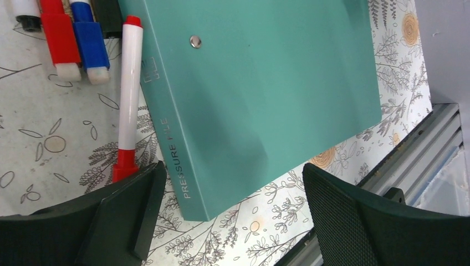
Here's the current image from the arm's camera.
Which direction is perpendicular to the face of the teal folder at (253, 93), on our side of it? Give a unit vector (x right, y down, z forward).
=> (0.55, 0.02, -0.83)
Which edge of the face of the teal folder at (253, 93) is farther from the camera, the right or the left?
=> right
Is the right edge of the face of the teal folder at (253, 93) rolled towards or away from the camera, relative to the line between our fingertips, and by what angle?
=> away by 34 degrees
